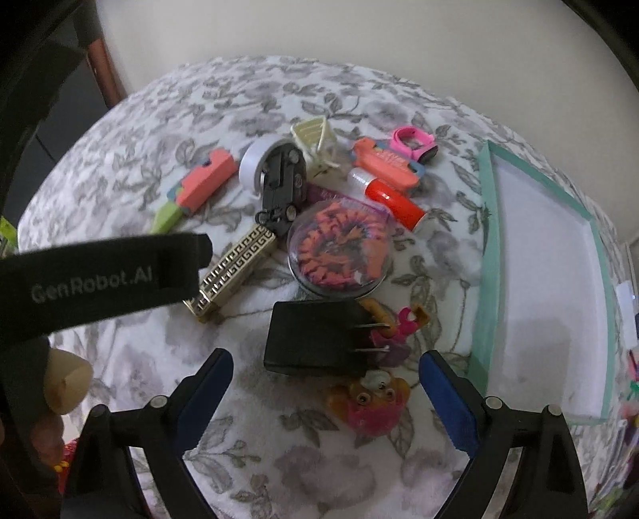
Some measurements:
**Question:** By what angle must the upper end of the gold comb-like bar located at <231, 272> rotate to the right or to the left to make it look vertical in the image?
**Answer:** Turn it to the left by 39°.

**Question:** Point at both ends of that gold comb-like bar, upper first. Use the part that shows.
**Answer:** <268, 228> and <196, 317>

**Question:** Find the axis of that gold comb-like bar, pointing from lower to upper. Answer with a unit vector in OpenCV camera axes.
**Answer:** [0.57, -0.74, 0.36]

